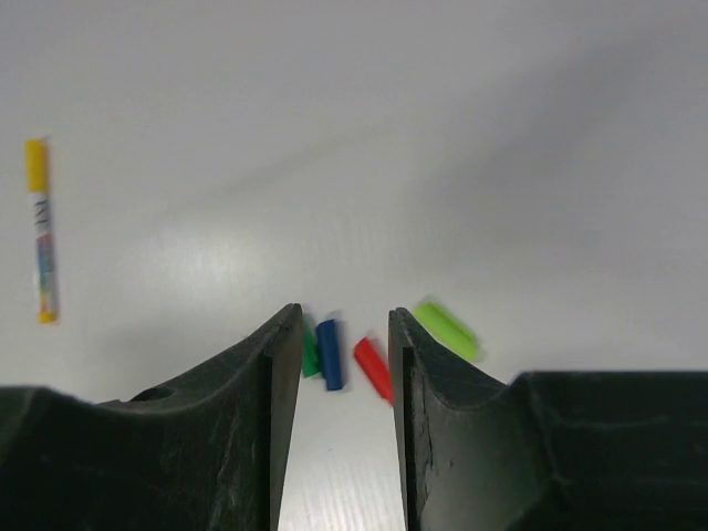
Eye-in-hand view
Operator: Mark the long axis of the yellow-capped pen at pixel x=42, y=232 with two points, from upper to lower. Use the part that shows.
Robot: x=35, y=139 and x=49, y=322
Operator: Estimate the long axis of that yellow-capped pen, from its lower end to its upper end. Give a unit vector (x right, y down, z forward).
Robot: (-0.17, -0.98, 0.13)
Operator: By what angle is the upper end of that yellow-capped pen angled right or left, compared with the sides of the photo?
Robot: 4° left.
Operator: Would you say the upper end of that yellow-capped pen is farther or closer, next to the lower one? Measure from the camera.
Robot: Farther.
